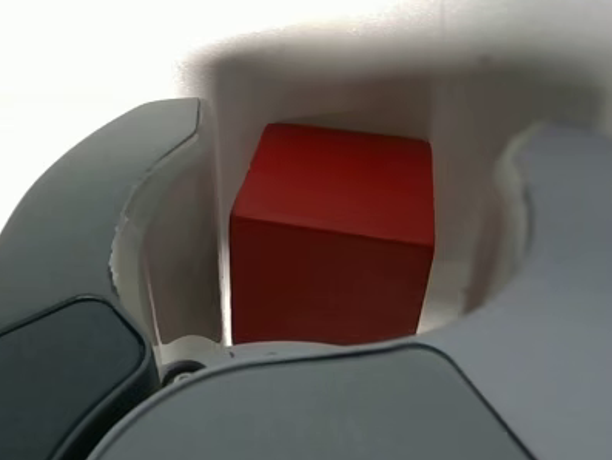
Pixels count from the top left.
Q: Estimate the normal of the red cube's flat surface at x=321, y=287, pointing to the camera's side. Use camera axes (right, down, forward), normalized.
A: x=-0.14, y=0.58, z=-0.81
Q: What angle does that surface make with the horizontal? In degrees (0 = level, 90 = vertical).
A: 3°.
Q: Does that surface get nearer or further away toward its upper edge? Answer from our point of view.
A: Nearer.
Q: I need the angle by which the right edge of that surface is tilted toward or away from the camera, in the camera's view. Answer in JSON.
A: {"direction": "toward", "degrees": 10}
